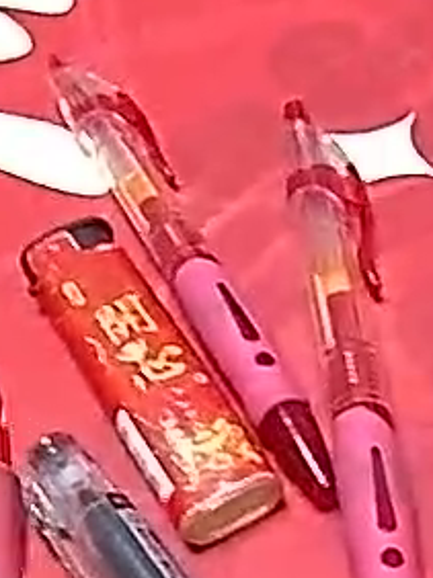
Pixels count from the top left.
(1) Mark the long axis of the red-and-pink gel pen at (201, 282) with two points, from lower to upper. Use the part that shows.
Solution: (328, 509) and (66, 59)
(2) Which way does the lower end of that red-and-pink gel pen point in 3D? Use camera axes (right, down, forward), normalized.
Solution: [0.35, 0.60, -0.72]
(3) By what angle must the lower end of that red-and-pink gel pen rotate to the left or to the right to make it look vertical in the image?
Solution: Turn it 30° left.
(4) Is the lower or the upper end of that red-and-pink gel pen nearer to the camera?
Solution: Lower.
